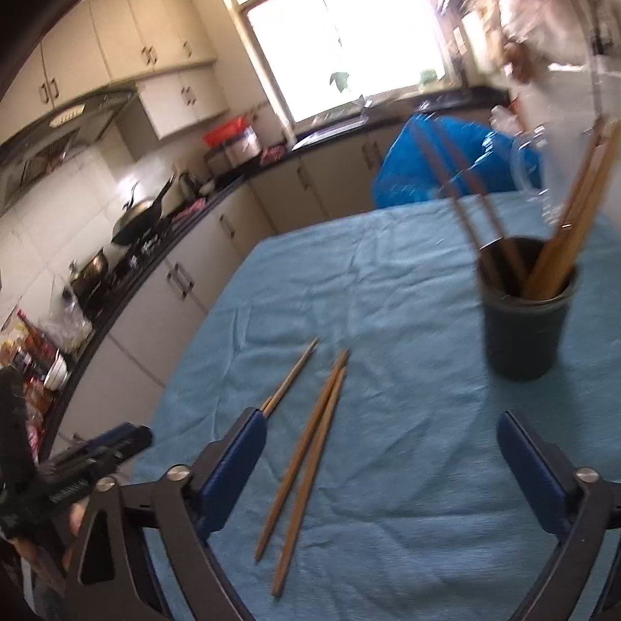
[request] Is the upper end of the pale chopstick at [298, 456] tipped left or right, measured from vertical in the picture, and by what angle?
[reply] 23° right
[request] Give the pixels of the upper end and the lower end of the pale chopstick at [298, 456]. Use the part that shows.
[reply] [345, 349] and [256, 561]
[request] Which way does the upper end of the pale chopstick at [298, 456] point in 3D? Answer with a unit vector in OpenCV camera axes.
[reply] [0.43, -0.73, 0.54]
